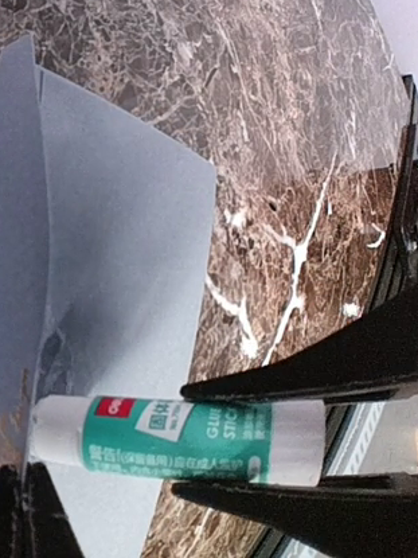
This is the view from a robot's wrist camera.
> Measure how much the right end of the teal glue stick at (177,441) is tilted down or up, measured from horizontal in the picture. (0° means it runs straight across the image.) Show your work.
Ends: right (324,447); left (31,423)
Result: 5° down.
